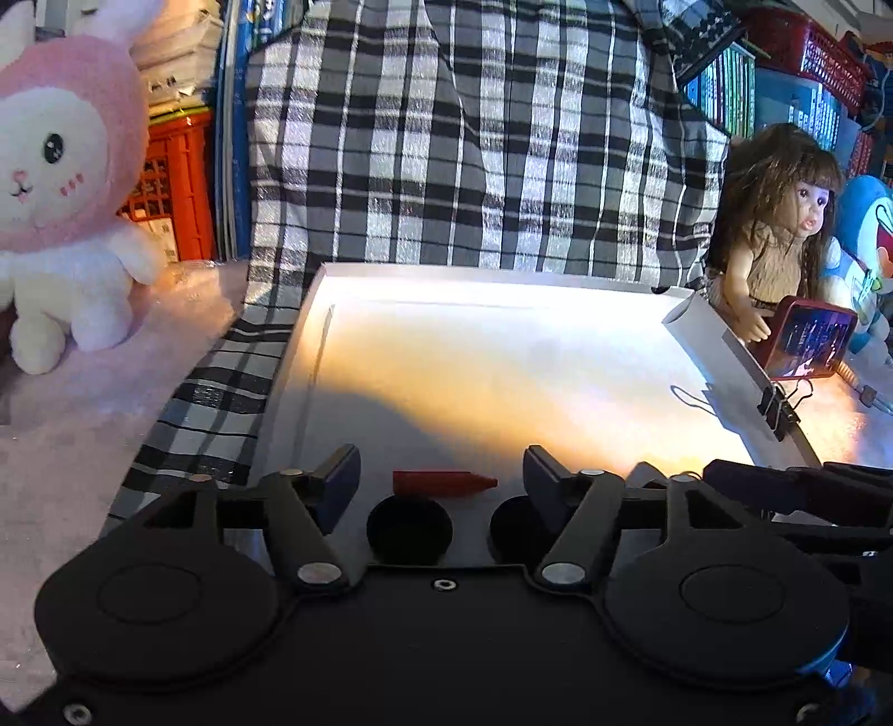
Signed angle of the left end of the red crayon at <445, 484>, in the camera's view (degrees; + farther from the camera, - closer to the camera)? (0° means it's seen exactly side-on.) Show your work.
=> Ends: left <392, 482>; right <498, 484>
Axis, right to left (right, down, forward): [-0.99, -0.06, -0.16]
Result: -10
